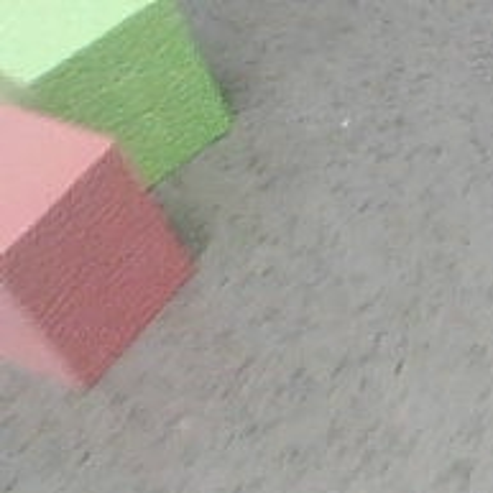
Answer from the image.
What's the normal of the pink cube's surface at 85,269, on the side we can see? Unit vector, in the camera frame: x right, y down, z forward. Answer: [0.75, 0.28, -0.61]
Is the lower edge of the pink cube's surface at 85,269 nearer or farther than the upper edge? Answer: Farther
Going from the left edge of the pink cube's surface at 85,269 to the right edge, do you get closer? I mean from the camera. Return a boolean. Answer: False
